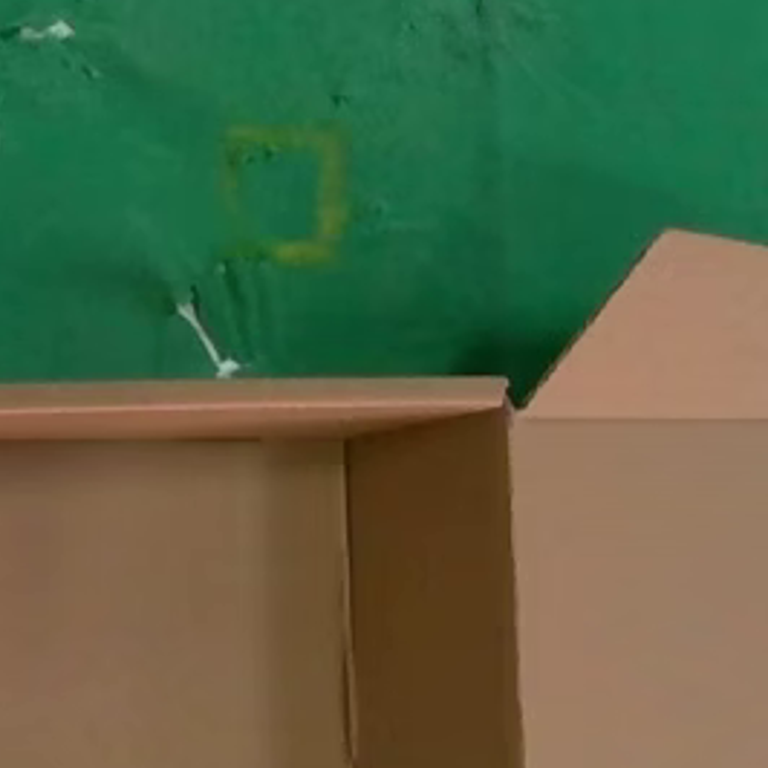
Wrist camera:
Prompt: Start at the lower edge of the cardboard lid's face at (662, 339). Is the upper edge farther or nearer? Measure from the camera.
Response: Nearer

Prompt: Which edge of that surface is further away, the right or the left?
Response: The right edge

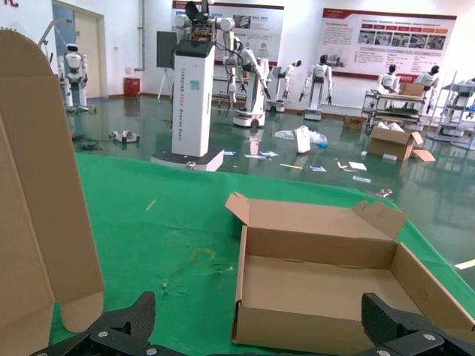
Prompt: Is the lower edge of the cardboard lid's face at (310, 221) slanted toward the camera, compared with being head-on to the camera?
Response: Yes

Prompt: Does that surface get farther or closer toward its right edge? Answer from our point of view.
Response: Farther

